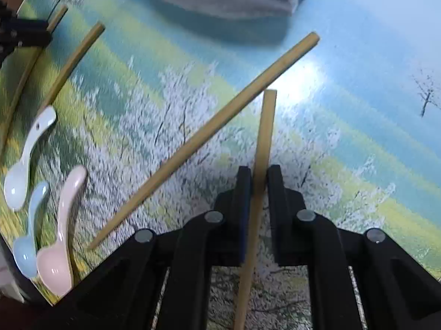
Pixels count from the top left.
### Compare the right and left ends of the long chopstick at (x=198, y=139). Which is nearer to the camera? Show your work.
Ends: left (x=88, y=248); right (x=316, y=34)
Axis, right to left (right, down, forward): x=-0.72, y=0.65, z=0.23
Result: Right

